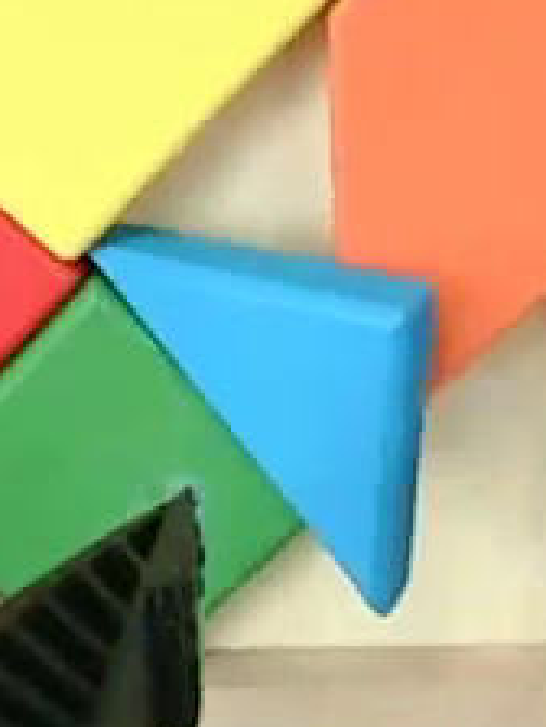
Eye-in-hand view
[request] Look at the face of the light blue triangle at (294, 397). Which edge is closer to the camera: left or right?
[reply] the right edge
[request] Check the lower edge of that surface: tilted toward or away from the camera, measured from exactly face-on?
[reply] away from the camera
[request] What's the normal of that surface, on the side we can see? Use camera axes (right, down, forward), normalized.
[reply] (-0.34, 0.47, -0.82)
